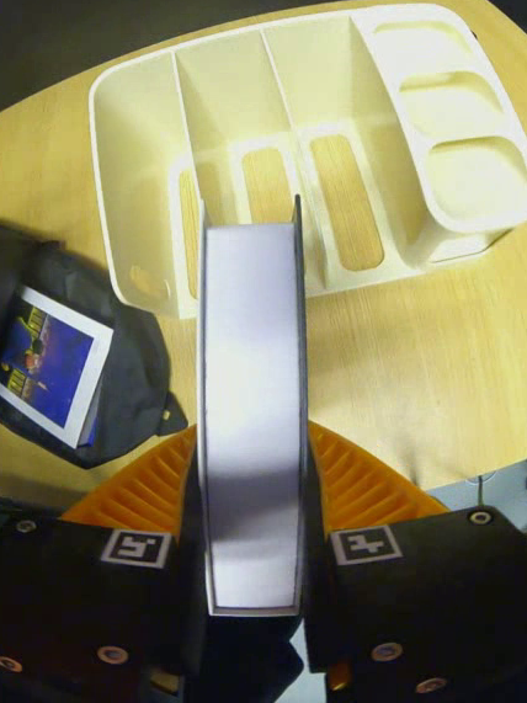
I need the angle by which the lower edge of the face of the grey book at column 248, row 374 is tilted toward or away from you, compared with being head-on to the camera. 1° toward
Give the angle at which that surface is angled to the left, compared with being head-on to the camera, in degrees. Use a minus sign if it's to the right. 3
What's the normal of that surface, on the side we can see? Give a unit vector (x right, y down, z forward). x=-0.01, y=-0.08, z=-1.00
